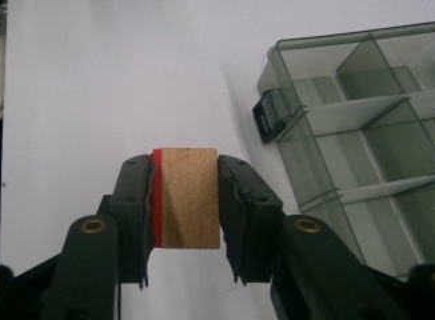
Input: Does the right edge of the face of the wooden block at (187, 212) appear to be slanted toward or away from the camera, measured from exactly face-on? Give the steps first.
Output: Normal (right, down, forward): (0.27, 0.16, -0.95)
Result: Away
